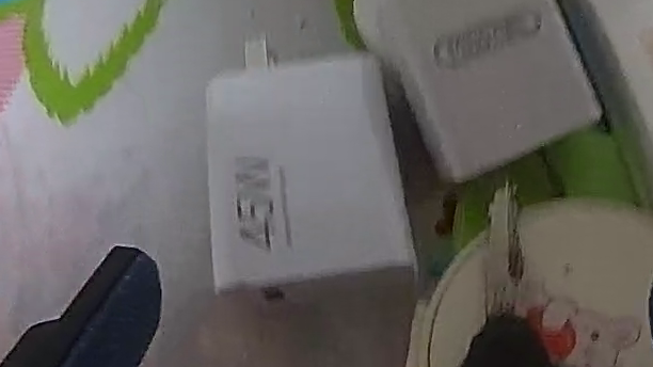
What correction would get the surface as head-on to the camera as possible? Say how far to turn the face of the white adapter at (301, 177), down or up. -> turn it 22 degrees down
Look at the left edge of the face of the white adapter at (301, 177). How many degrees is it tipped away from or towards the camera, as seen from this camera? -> 11 degrees away
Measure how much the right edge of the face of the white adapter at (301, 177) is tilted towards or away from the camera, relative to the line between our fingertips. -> 3 degrees towards
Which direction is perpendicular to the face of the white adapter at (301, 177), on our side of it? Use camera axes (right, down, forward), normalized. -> (-0.15, -0.36, -0.92)
